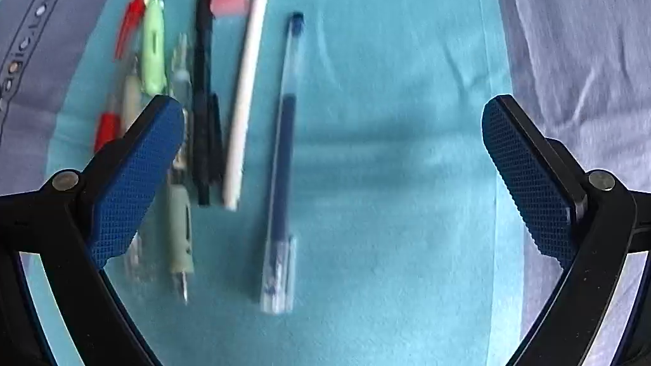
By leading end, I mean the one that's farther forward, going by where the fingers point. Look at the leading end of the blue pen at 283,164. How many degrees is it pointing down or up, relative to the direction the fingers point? 36 degrees up
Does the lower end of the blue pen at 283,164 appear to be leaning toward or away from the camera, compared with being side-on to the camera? Toward
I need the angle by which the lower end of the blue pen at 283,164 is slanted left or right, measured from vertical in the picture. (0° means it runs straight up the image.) 4 degrees left
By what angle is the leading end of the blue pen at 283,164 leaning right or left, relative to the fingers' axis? 1 degree right
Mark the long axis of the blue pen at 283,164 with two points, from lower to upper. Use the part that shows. 275,314 and 296,12
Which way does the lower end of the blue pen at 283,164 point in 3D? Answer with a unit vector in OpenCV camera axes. x=-0.03, y=0.98, z=-0.18
